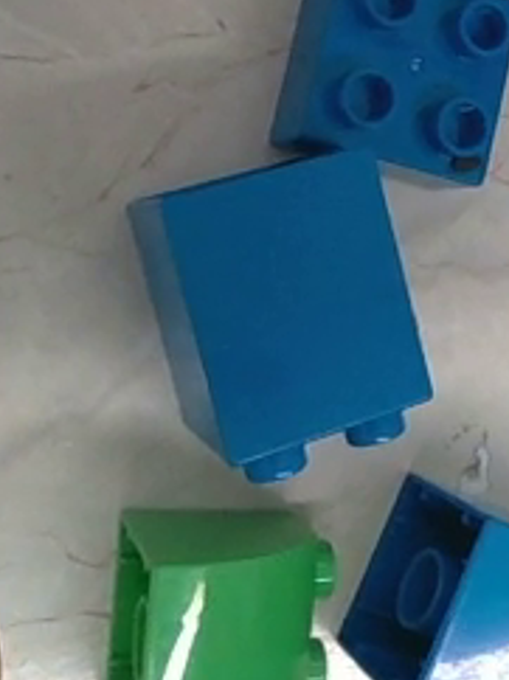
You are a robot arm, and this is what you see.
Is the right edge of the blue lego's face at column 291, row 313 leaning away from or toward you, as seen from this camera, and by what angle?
Away by 15 degrees
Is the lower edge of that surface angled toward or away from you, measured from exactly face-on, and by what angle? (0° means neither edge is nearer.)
Away by 4 degrees
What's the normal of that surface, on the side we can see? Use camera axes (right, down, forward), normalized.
[0.22, 0.09, -0.97]
